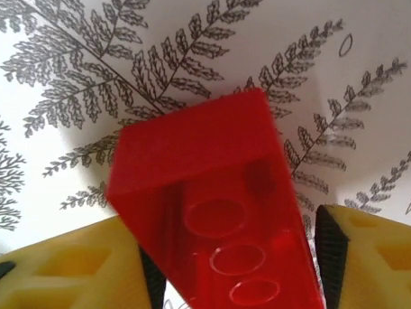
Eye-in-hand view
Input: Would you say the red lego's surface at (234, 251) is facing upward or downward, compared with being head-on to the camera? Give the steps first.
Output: Normal (right, down, forward): (0.08, 0.67, -0.74)
Result: down
